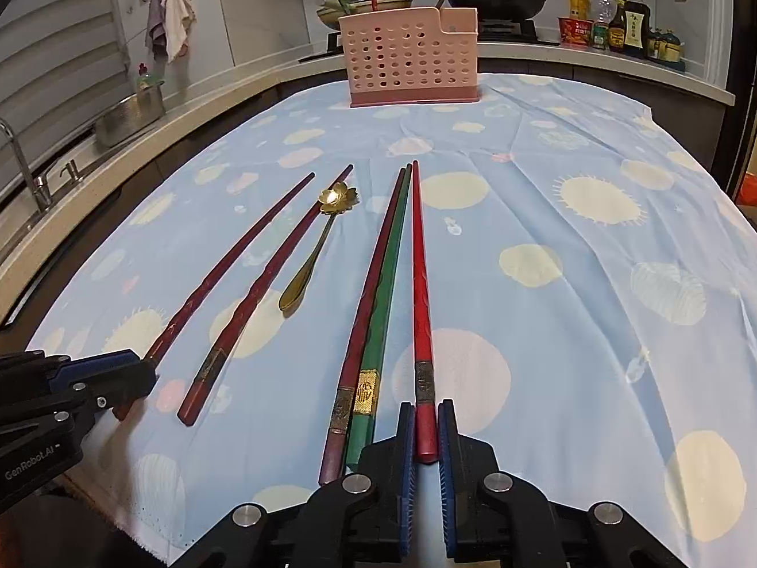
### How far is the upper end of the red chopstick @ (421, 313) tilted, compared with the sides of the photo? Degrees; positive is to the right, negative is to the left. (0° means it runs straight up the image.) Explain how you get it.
Ends: upper (415, 161); lower (427, 464)
Result: -2

